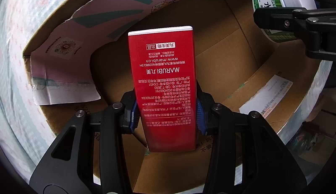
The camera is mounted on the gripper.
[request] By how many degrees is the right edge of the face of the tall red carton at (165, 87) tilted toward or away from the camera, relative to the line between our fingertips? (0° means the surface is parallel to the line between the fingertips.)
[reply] 0 deg
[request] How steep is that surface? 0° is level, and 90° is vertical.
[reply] 5 deg
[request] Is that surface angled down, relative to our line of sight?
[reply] yes
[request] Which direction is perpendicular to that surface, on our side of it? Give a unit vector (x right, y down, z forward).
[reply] [0.01, 0.43, -0.90]
